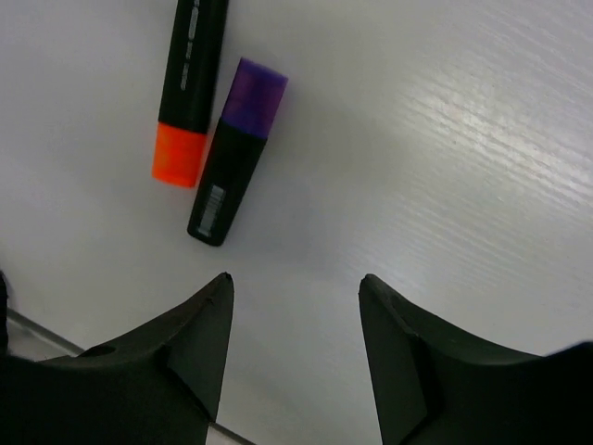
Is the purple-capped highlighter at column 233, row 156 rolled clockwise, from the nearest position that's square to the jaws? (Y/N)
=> Y
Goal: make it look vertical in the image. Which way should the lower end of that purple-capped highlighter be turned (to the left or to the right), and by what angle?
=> Turn it 21 degrees right
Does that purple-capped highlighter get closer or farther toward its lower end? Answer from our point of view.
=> Farther
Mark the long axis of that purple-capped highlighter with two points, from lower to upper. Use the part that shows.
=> column 201, row 241 and column 267, row 67
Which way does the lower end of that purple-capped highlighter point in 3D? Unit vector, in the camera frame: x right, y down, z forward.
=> x=-0.41, y=0.82, z=0.40
